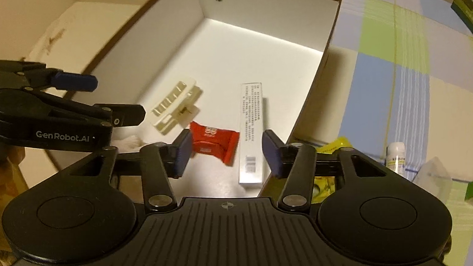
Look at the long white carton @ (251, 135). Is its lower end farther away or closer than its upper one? Closer.
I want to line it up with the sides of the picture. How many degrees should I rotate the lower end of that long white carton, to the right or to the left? Turn it 1 degree right.
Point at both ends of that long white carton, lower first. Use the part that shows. (250, 187) and (251, 82)
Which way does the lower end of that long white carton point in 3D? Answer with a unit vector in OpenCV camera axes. x=-0.04, y=0.93, z=-0.37
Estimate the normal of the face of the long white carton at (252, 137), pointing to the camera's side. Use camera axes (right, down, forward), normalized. x=-0.16, y=-0.37, z=-0.92
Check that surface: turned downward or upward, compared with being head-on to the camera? Up.
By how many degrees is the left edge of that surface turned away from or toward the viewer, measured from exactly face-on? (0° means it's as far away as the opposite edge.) 6 degrees away.
